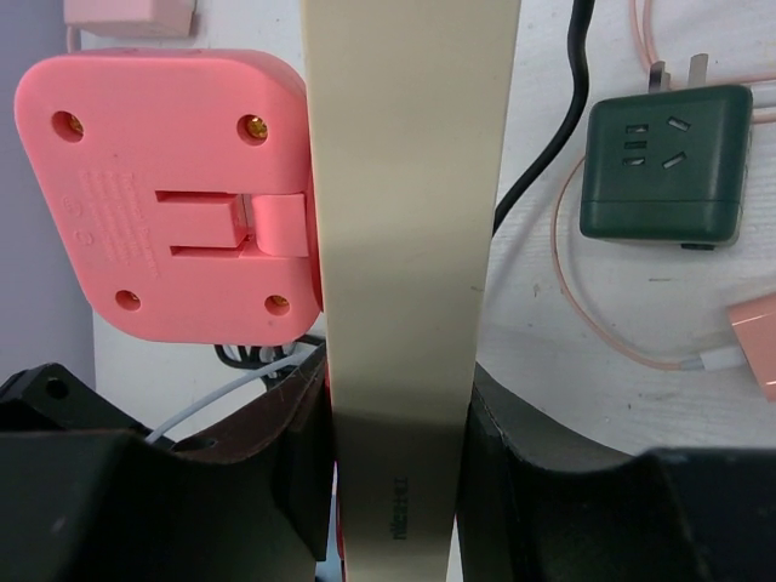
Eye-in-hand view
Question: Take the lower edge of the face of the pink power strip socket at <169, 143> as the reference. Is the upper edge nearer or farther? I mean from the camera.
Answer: Nearer.

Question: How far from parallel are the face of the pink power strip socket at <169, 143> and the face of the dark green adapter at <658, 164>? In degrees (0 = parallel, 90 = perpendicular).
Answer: 45 degrees.

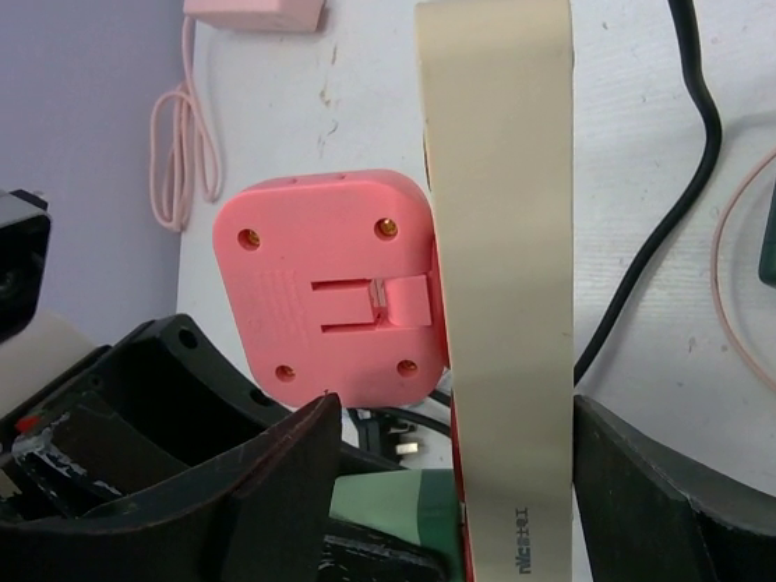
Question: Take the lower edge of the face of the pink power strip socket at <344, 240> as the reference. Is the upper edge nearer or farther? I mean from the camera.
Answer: Nearer.

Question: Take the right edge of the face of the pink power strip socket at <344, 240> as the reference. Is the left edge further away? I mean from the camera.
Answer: Yes.

